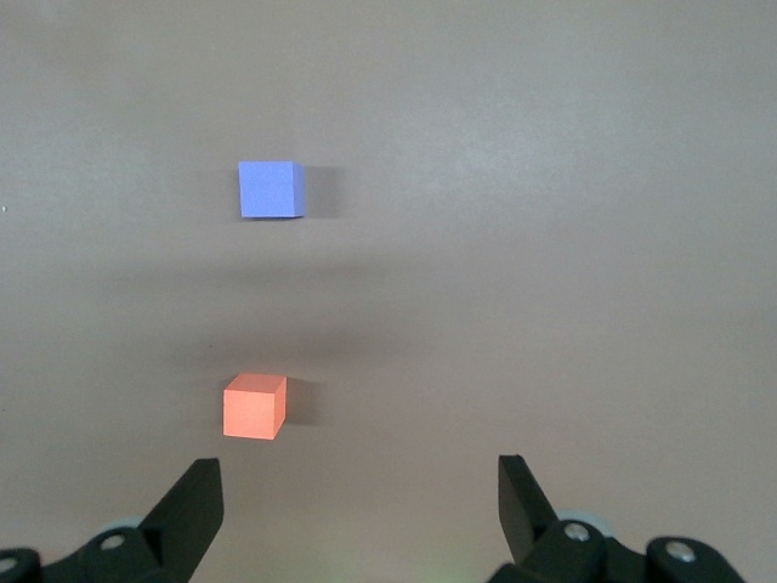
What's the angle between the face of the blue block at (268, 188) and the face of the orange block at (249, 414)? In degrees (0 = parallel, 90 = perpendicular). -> 4°
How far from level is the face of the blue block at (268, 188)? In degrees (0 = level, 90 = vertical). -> 2°
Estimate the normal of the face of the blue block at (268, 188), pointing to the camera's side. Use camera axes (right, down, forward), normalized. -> x=-0.05, y=0.23, z=-0.97
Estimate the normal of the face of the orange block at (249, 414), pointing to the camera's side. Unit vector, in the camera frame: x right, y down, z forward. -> x=-0.05, y=0.16, z=-0.99
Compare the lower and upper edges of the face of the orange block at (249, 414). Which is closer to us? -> The upper edge
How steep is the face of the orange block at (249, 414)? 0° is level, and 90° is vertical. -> 2°
